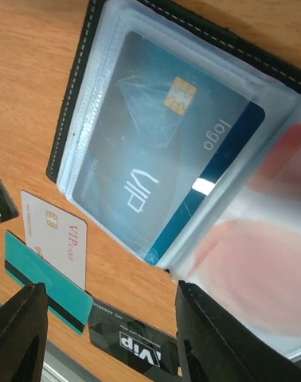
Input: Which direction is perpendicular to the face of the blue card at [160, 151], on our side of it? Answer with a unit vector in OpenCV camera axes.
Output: [-0.46, 0.42, -0.78]
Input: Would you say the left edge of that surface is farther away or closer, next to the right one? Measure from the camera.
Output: Farther away.
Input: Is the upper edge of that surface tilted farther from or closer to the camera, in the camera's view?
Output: Closer.
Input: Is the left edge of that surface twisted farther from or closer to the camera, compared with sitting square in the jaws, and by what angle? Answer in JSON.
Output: {"direction": "farther", "degrees": 34}
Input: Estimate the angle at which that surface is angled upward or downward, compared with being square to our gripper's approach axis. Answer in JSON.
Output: {"direction": "down", "degrees": 4}
